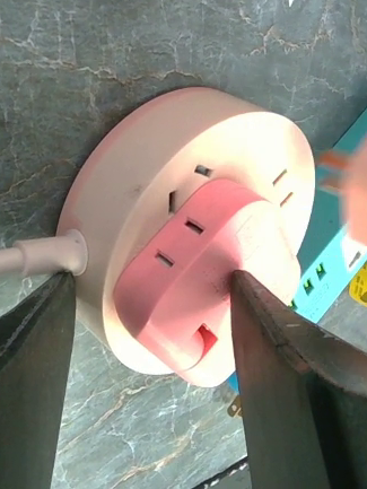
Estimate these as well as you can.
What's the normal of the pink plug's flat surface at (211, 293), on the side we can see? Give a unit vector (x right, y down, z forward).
x=0.62, y=0.42, z=-0.67

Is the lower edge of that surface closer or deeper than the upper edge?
deeper

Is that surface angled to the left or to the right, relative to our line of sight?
right

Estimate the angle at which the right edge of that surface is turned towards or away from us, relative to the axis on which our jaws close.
35° away

